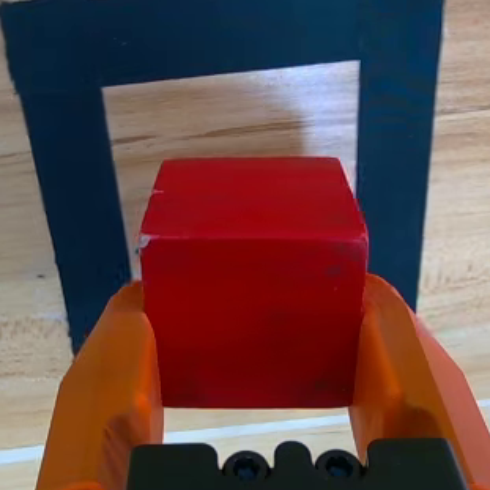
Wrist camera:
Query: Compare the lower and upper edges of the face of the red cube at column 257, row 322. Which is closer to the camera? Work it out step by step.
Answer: Normal (right, down, forward): (0.01, 0.46, -0.89)
Result: Upper.
